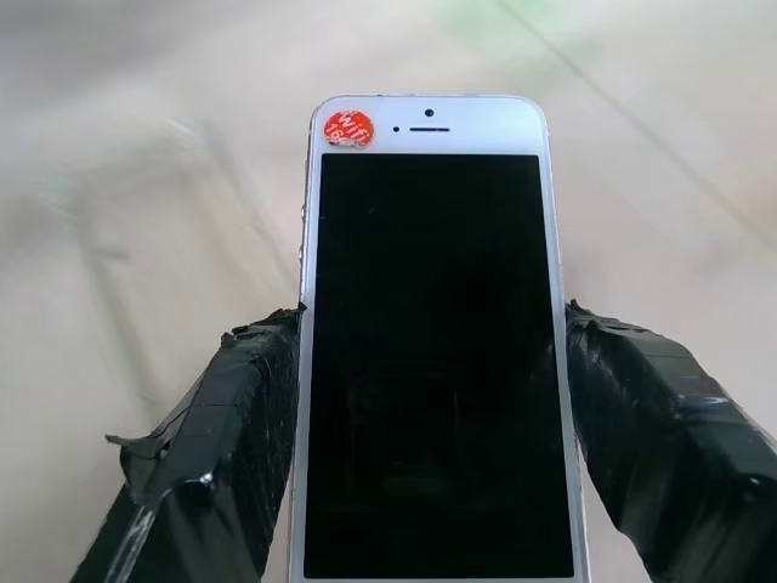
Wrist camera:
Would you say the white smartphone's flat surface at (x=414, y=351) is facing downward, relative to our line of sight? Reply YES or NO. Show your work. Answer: Normal (right, down, forward): (-0.04, -0.37, -0.93)
Result: NO
